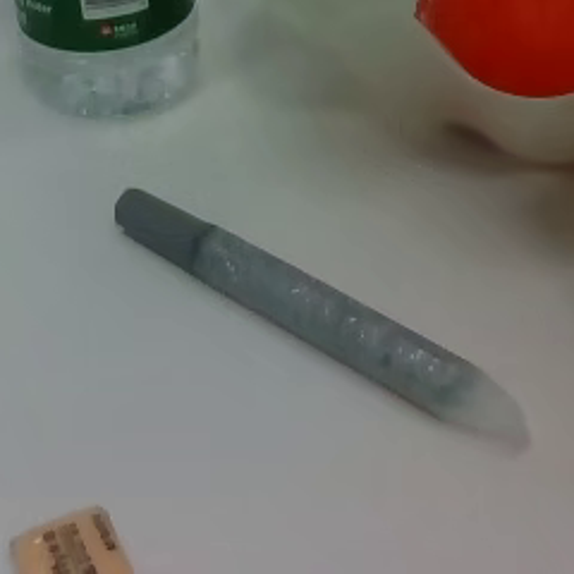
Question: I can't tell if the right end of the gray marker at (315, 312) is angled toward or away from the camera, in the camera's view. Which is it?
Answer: toward

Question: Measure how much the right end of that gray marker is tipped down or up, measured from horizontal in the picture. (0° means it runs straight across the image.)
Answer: down by 29°

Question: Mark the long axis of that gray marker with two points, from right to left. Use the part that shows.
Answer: (529, 433) and (118, 202)

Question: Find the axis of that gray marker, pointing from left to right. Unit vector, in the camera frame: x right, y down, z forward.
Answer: x=0.75, y=0.40, z=-0.52

